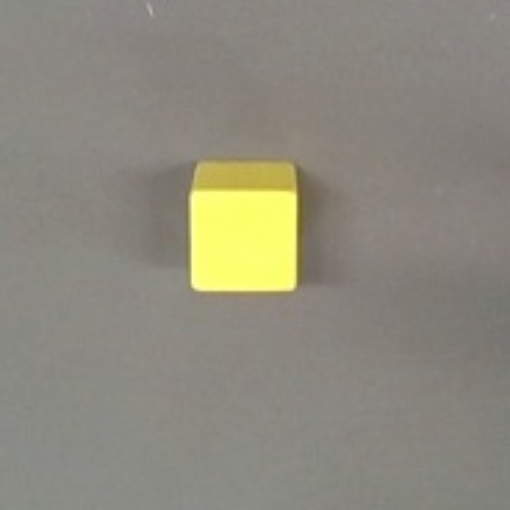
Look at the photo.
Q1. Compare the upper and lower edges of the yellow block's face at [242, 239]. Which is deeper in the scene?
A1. lower

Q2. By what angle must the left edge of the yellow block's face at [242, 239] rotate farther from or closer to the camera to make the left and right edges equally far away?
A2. turn it 3° closer to the camera

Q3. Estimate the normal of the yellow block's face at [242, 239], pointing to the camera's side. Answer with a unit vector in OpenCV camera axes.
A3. [-0.04, 0.36, -0.93]

